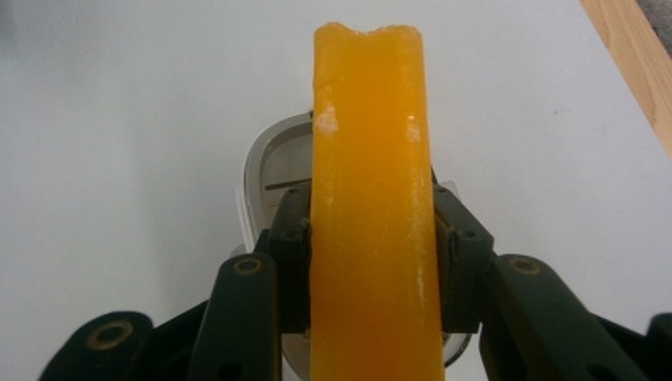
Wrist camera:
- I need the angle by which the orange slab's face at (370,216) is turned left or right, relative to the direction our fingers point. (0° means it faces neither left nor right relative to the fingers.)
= 6 degrees left.
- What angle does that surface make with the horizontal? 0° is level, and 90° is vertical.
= 6 degrees.
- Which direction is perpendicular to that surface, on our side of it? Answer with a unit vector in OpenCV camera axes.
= (-0.08, -0.19, -0.98)
